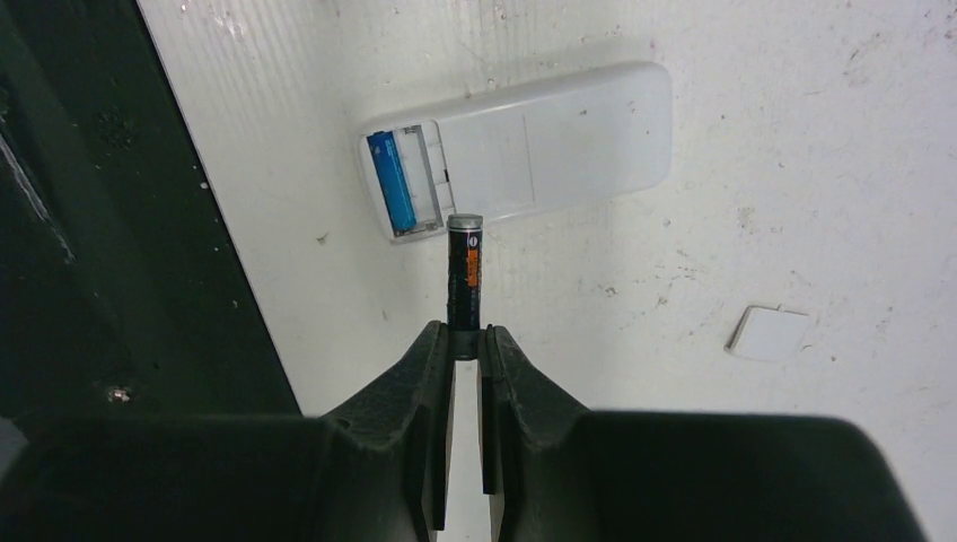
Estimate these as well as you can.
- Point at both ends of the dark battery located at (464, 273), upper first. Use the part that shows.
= (466, 214) and (463, 333)
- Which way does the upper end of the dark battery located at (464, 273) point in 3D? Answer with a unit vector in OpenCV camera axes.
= [0.03, -0.96, -0.28]
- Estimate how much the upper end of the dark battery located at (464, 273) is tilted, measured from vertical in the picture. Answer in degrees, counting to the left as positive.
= -1
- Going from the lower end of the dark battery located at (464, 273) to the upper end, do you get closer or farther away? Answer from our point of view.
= Closer
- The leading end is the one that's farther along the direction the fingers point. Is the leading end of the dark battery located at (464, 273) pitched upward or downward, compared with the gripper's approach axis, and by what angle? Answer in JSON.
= {"direction": "up", "degrees": 56}
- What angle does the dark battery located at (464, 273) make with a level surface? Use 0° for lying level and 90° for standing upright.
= 11°
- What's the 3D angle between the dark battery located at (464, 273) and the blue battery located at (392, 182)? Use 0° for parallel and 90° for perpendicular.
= 20°
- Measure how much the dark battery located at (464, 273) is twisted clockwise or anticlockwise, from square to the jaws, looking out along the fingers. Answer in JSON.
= {"direction": "clockwise", "degrees": 2}
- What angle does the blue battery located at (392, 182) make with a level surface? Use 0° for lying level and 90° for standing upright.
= 1°
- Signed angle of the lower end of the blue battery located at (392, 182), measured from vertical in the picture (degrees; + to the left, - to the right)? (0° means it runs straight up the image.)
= -16
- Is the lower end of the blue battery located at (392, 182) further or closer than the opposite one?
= Further
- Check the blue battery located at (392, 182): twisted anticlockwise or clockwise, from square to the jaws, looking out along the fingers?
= Anticlockwise
